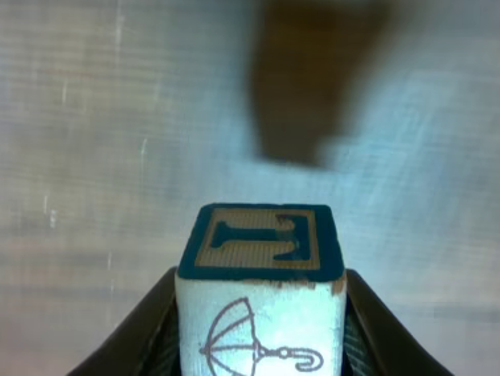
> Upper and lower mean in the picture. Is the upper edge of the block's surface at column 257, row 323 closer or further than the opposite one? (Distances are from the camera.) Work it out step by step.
Normal (right, down, forward): (-0.10, 0.35, -0.93)
Result: closer
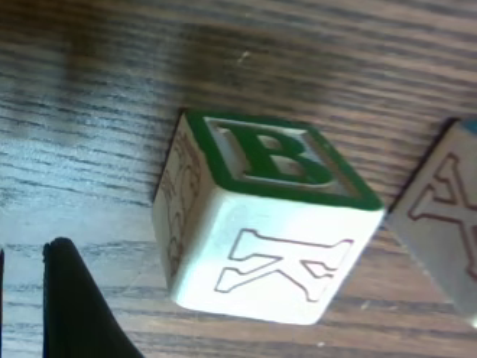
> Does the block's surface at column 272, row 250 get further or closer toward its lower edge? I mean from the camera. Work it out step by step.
Normal (right, down, forward): (0.27, 0.54, -0.80)
Result: further
